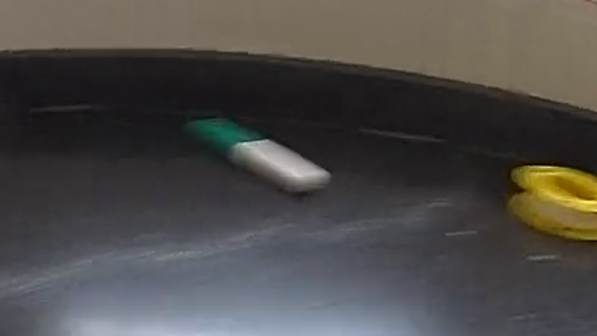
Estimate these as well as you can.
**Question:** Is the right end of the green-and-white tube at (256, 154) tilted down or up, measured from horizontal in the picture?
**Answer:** down

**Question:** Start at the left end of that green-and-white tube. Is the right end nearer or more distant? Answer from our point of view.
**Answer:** nearer

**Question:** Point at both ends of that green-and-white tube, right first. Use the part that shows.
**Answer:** (325, 189) and (187, 121)

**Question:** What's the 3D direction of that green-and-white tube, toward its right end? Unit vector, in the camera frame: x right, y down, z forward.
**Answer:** x=0.69, y=0.36, z=-0.62

